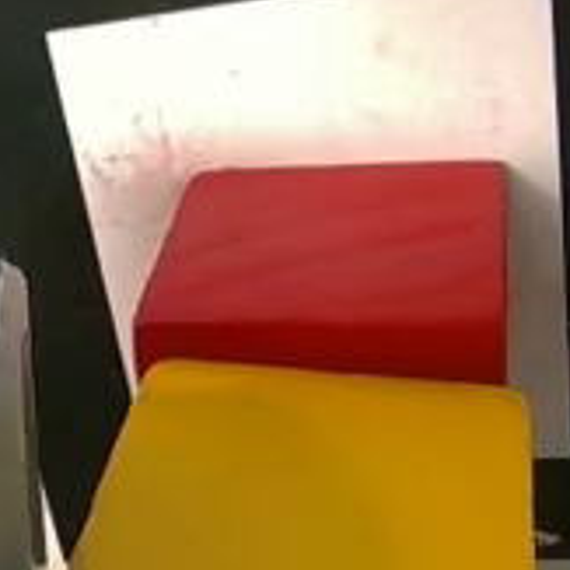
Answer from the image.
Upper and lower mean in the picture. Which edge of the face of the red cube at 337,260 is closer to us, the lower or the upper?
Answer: The lower edge.
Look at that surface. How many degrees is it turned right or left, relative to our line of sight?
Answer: Left by 5 degrees.
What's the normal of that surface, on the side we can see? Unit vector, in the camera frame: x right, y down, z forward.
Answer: x=-0.06, y=-0.87, z=-0.48
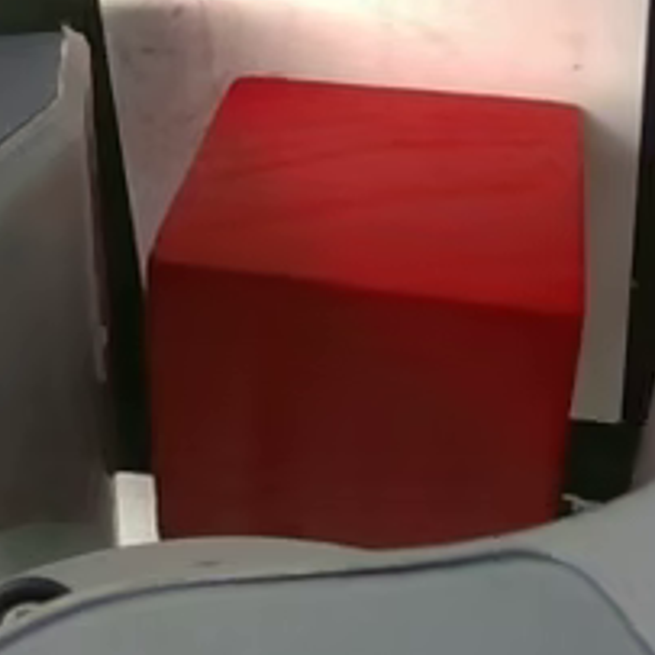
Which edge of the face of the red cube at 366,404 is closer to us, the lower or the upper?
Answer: The upper edge.
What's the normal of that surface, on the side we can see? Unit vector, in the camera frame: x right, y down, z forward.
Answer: x=-0.18, y=0.50, z=-0.85
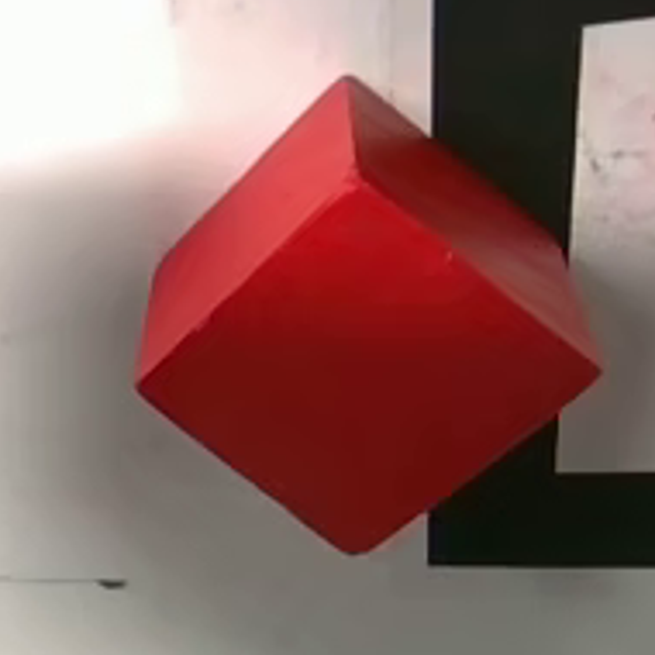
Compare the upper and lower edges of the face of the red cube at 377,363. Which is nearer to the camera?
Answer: The upper edge.
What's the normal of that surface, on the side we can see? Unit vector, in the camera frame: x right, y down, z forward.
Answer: x=0.01, y=0.45, z=-0.89
